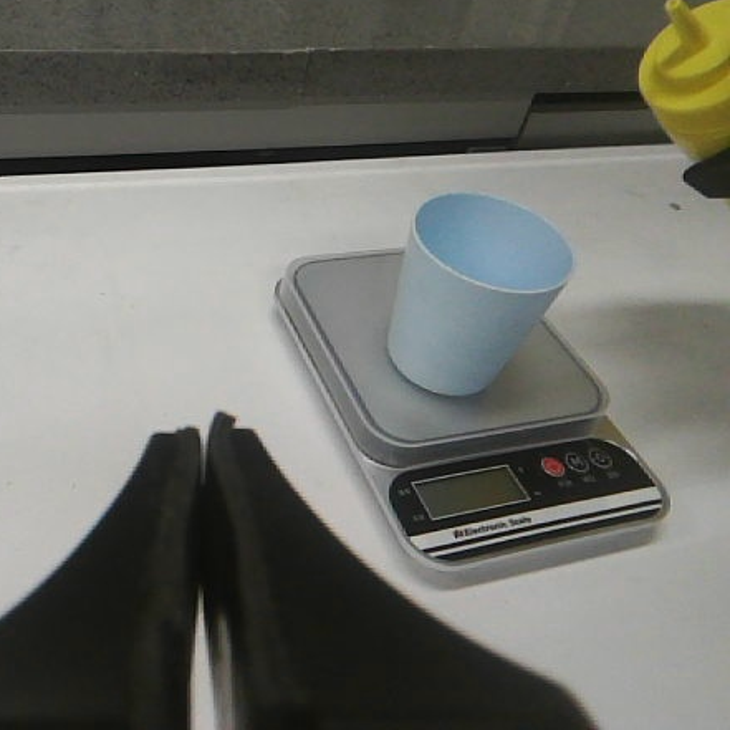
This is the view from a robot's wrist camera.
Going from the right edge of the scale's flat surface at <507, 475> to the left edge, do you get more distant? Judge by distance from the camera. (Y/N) N
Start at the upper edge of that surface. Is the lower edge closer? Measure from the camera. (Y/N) Y
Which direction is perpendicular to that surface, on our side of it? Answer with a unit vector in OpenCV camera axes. (0.29, -0.61, -0.73)
